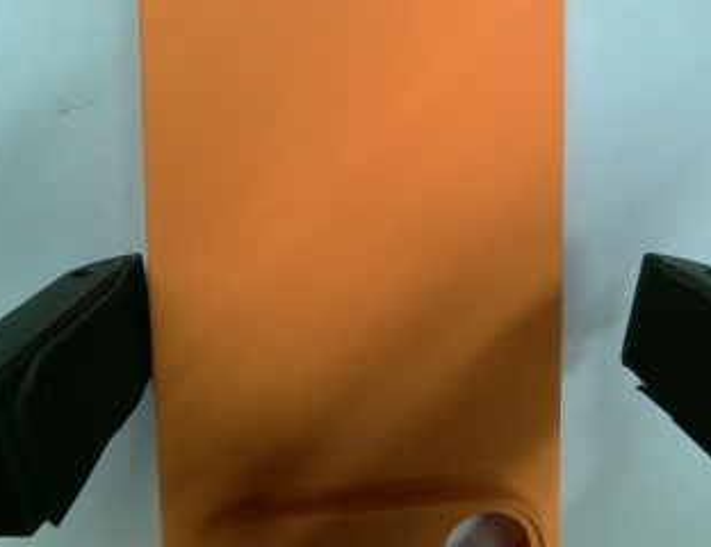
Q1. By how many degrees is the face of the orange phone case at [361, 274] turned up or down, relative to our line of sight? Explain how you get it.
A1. Normal (right, down, forward): (0.11, 0.07, -0.99)
Result: 4 degrees down.

